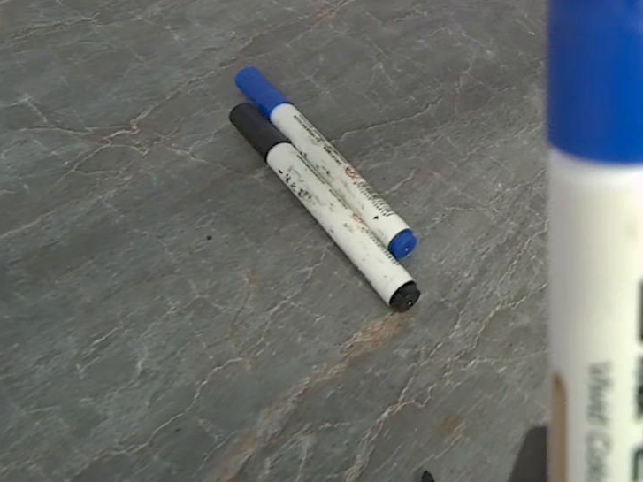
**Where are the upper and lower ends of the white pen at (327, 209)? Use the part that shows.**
(236, 106) and (412, 305)

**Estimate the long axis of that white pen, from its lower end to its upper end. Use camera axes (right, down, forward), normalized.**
[-0.55, -0.65, 0.53]

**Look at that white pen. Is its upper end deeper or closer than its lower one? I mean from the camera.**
deeper

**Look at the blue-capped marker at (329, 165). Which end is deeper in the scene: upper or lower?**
upper

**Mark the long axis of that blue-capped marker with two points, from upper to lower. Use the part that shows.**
(241, 69) and (410, 252)

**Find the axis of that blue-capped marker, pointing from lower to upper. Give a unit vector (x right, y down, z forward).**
[-0.55, -0.64, 0.53]

